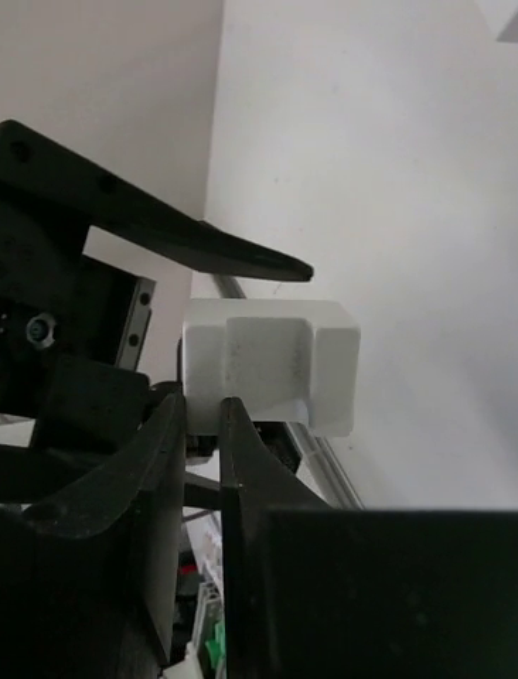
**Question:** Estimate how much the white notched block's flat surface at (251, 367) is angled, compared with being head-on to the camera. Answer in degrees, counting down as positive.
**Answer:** 14

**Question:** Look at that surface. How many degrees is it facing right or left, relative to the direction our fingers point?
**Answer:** right by 11°

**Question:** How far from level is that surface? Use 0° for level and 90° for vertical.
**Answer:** 80°

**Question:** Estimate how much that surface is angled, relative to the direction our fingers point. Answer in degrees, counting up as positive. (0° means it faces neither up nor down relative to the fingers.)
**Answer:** 39

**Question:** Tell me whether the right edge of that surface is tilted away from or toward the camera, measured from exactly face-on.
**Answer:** away from the camera

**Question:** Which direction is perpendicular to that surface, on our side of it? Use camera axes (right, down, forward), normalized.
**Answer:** [0.20, 0.19, -0.96]

